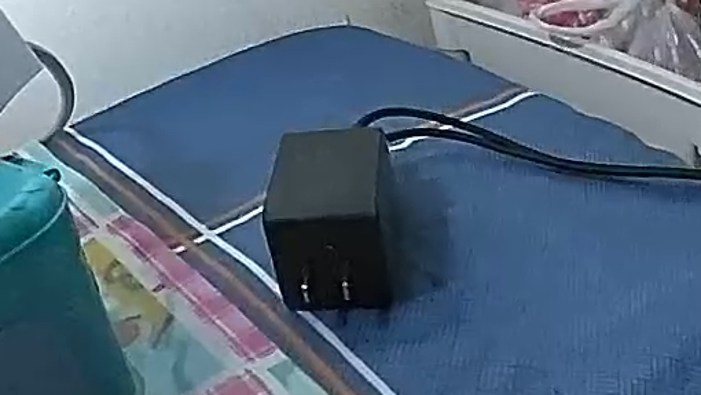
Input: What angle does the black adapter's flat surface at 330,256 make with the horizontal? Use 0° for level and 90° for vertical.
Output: 87°
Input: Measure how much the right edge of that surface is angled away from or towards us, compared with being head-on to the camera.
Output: towards by 5°
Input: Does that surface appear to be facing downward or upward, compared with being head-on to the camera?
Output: down
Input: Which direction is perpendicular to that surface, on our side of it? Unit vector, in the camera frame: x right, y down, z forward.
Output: x=-0.05, y=0.47, z=-0.88
